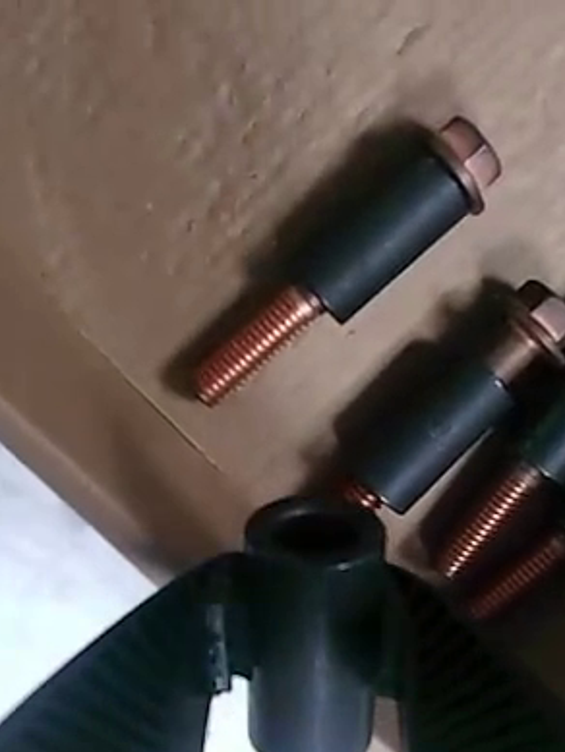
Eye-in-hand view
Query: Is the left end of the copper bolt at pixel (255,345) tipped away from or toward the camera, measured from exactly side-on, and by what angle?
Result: 9 deg away
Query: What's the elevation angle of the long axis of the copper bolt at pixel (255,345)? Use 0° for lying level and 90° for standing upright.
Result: 5 deg
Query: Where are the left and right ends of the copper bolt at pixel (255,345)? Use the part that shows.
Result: (197,396) and (312,294)
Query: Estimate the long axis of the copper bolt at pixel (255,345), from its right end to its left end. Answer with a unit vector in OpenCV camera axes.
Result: x=-0.74, y=0.65, z=0.15
